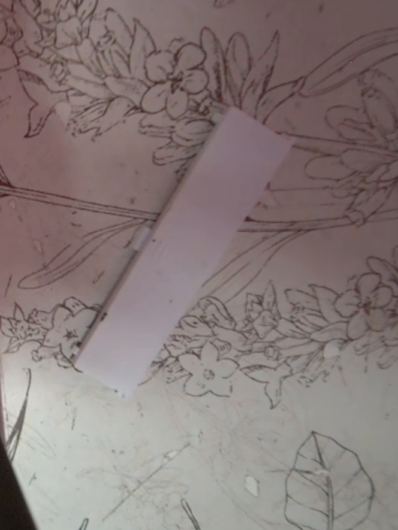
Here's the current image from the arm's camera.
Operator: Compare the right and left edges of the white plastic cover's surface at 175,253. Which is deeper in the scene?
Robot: Right
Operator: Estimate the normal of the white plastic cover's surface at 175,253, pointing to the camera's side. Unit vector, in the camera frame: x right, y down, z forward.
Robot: [0.51, 0.29, -0.81]
